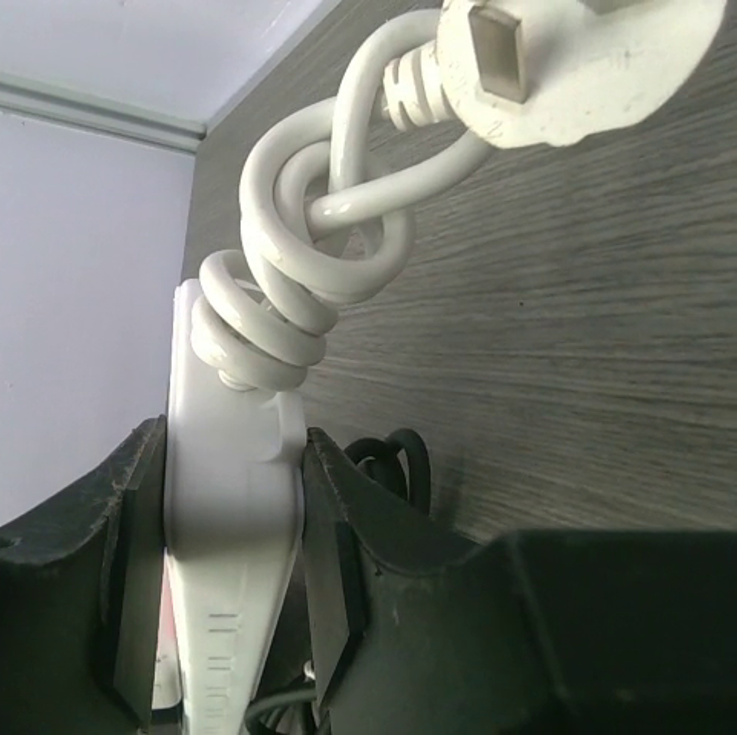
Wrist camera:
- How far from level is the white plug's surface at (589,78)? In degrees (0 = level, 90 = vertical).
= 48 degrees
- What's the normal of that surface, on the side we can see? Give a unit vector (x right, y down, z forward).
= (-0.25, 0.27, -0.93)
